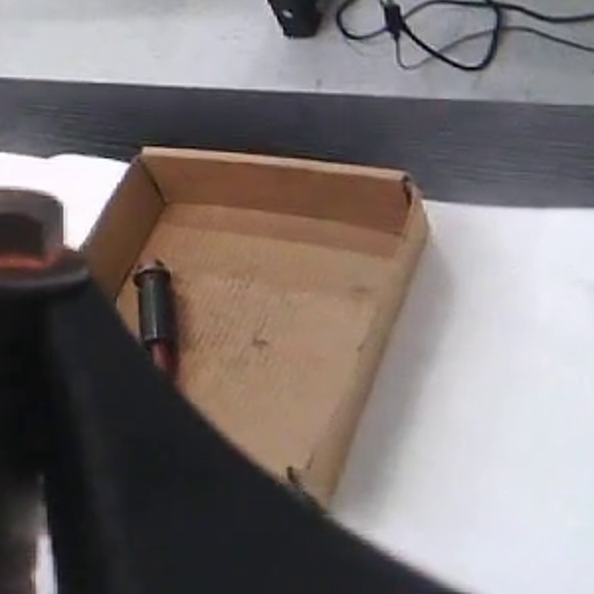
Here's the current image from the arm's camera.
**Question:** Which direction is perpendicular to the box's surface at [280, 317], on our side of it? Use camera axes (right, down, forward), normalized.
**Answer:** (-0.31, -0.54, -0.78)

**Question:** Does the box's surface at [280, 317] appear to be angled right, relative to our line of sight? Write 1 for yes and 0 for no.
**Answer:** 0

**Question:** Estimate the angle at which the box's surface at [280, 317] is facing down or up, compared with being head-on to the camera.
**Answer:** 33 degrees up

